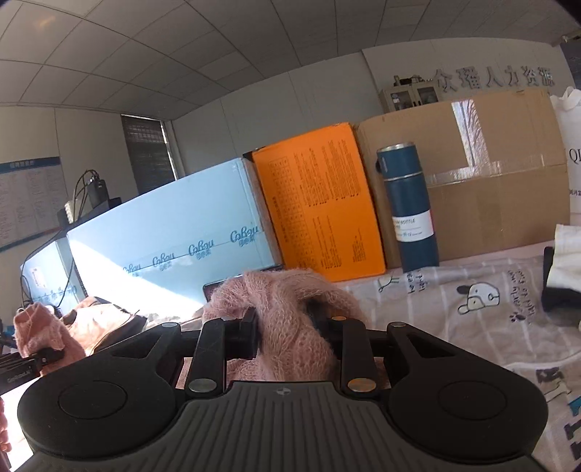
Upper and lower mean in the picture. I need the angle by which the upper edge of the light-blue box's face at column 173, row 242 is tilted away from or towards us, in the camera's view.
12 degrees towards us
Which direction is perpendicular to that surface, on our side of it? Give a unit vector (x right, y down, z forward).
(-0.01, 0.16, -0.99)
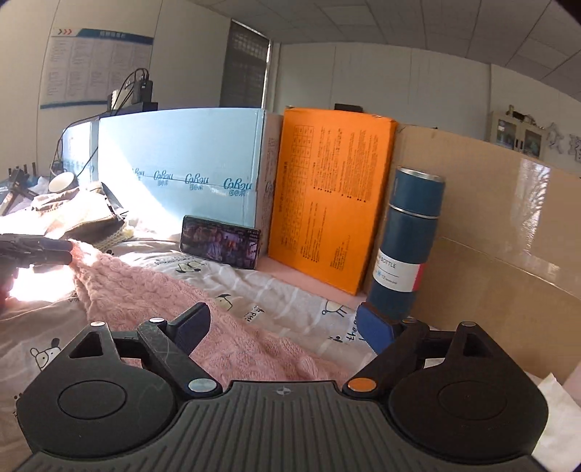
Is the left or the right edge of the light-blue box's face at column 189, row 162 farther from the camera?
The left edge
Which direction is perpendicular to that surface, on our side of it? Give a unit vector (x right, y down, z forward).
(-0.30, 0.28, -0.91)
